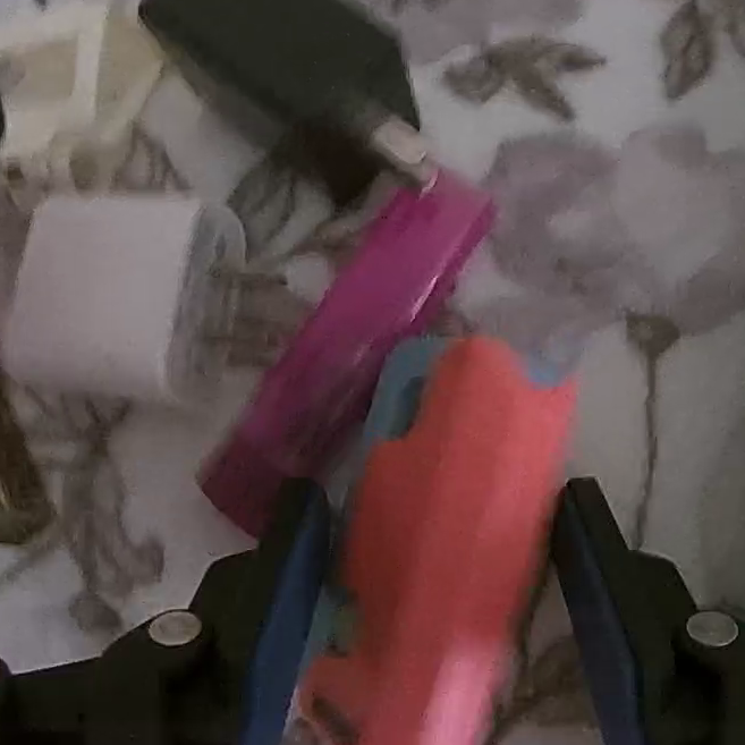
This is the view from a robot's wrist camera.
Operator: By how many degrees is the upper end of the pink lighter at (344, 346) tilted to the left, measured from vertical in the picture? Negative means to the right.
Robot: -35
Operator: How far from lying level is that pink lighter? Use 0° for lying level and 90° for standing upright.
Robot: 1 degree
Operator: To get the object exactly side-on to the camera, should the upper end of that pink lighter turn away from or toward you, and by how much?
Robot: turn it 2 degrees toward me
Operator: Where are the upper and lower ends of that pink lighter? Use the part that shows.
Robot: (465, 178) and (226, 516)
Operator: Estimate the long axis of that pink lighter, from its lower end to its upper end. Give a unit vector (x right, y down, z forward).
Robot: [0.57, -0.82, 0.02]
